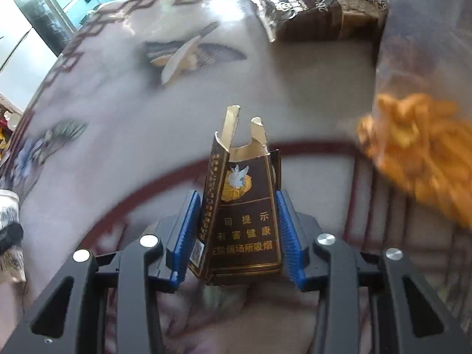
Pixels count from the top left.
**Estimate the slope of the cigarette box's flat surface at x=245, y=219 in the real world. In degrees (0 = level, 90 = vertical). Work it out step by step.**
Normal (right, down, forward): x=-0.21, y=-0.08, z=-0.97
Up: x=-0.17, y=-0.30, z=-0.94
Result: 13 degrees

